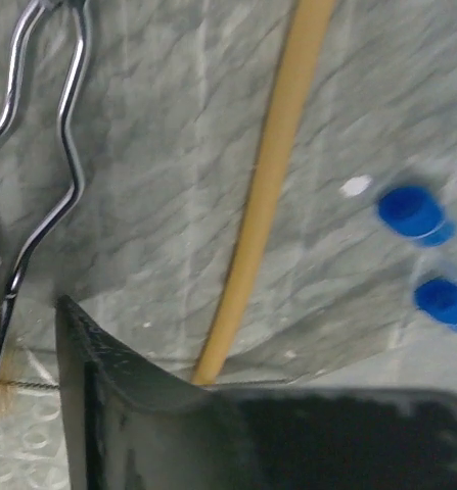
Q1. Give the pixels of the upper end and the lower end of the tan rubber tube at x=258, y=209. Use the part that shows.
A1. x=315, y=0 and x=208, y=388

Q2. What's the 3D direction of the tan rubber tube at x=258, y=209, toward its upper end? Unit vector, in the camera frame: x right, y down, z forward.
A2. [0.19, -0.85, -0.49]

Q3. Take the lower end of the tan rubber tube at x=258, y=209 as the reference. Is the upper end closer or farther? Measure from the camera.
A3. closer

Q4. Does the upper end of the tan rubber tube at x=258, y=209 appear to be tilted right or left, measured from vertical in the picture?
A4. right

